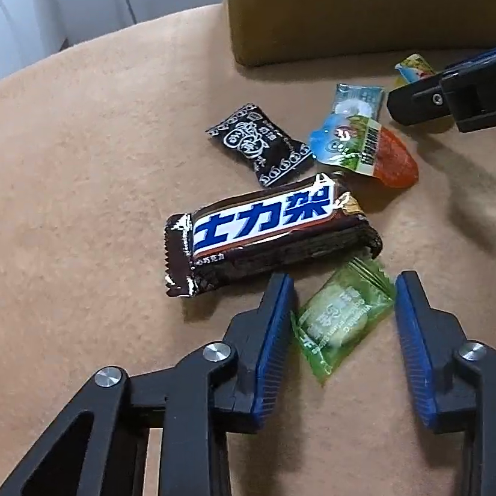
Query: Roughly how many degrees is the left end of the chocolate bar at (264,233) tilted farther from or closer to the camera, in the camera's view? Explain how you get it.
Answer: Ends: left (158,261); right (370,203)
Axis, right to left (right, down, forward): [-0.96, 0.27, 0.10]
Result: 3 degrees farther.
